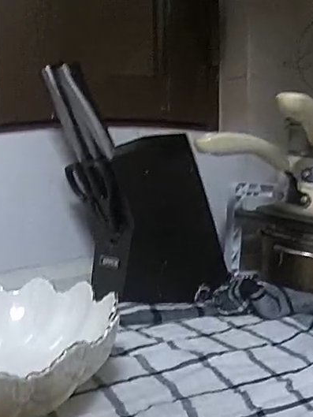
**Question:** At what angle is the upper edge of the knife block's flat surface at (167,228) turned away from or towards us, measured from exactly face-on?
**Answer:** 7° towards

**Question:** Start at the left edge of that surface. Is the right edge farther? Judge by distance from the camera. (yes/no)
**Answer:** Yes

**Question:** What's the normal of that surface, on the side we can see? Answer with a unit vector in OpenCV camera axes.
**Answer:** x=0.52, y=0.07, z=-0.85

